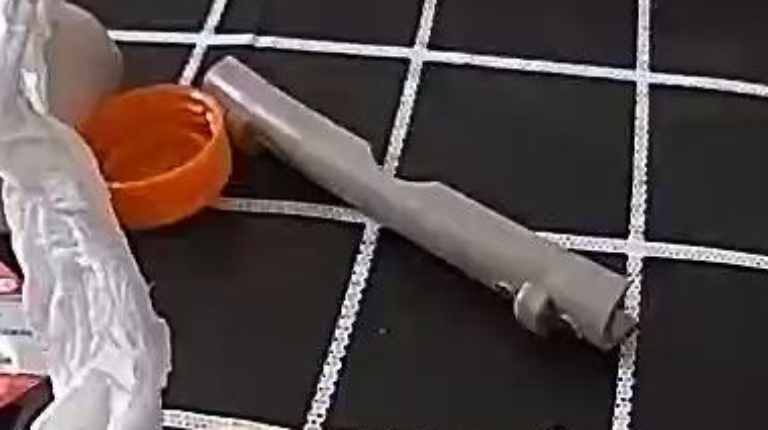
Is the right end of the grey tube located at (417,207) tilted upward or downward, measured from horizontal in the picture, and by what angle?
31 deg downward
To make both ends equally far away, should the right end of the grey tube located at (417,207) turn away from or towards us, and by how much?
turn it 30 deg away from us
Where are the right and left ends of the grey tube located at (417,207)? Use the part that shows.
(629,338) and (199,81)
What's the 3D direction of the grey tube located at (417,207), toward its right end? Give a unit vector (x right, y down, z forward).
[0.75, 0.45, -0.49]
